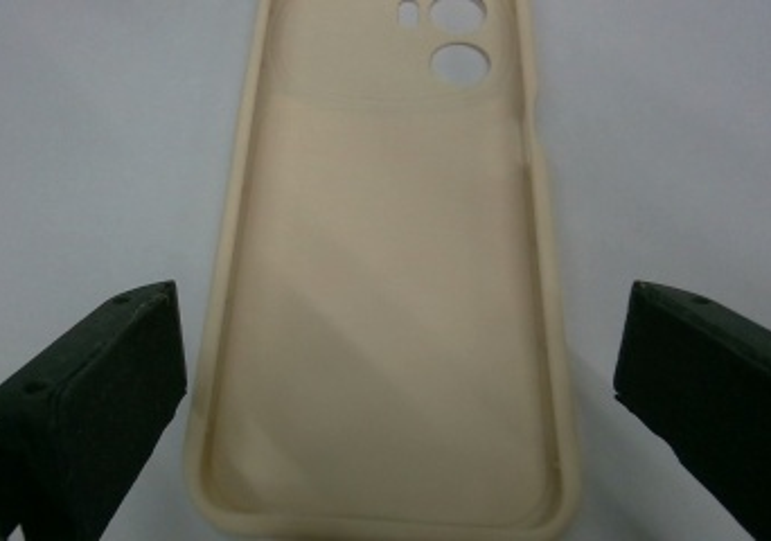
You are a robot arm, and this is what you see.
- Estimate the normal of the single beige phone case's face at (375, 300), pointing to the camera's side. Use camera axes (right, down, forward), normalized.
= (0.03, -0.36, -0.93)
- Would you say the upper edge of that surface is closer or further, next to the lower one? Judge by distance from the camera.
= further
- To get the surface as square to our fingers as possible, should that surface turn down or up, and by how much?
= turn it 39° down
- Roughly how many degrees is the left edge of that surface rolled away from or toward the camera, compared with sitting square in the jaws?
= 2° away
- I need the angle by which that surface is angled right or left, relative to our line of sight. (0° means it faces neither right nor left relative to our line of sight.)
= 1° right
